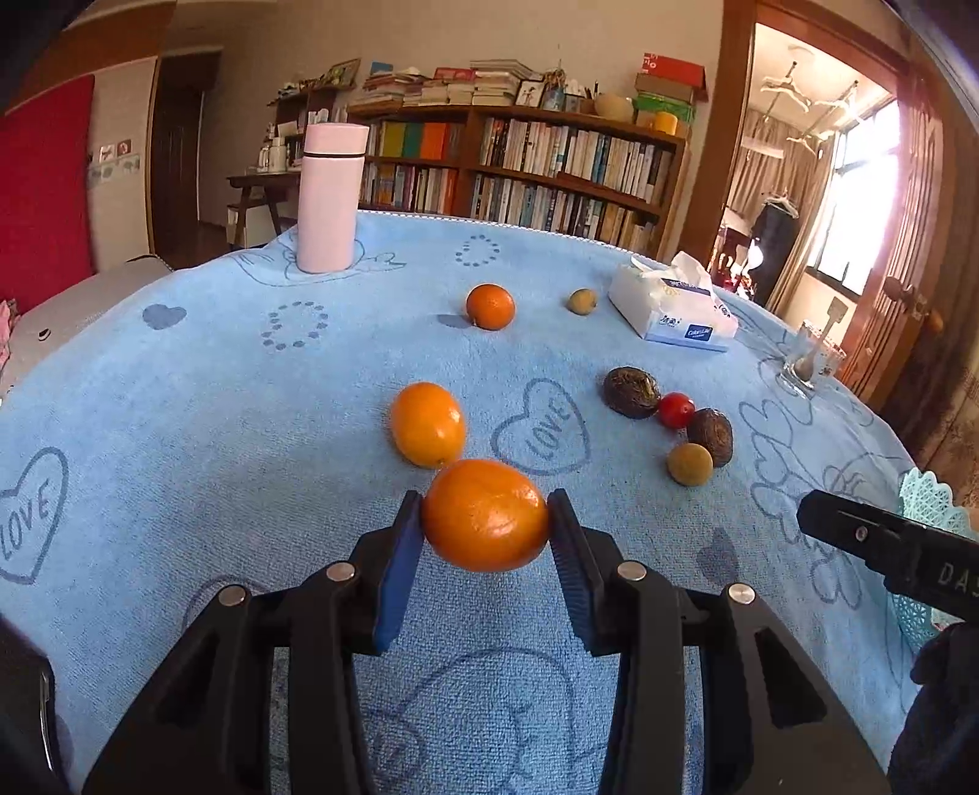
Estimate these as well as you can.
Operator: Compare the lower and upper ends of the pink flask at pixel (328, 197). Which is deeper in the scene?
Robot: The lower end
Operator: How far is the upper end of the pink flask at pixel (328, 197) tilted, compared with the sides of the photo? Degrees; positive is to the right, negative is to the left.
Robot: 5
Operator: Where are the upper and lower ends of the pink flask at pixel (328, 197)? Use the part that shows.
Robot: (337, 123) and (323, 272)
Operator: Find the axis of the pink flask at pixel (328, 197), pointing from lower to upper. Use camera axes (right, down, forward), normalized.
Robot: x=0.23, y=-0.74, z=-0.63
